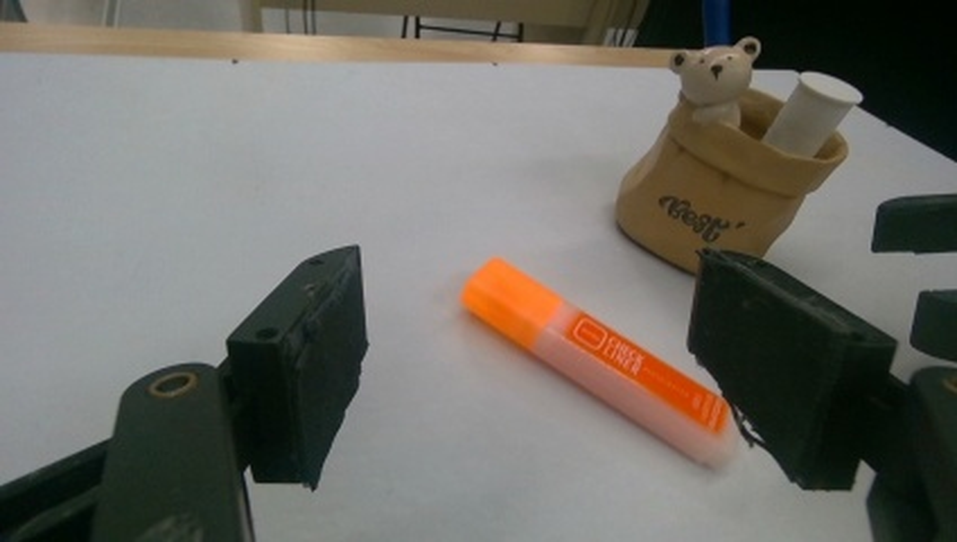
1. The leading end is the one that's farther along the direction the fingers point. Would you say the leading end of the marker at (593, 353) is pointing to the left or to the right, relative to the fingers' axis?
Left
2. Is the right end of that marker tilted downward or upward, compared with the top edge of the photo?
Down
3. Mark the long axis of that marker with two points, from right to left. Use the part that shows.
(733, 449) and (473, 272)
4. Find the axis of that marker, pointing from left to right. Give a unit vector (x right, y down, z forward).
[0.80, 0.54, -0.26]
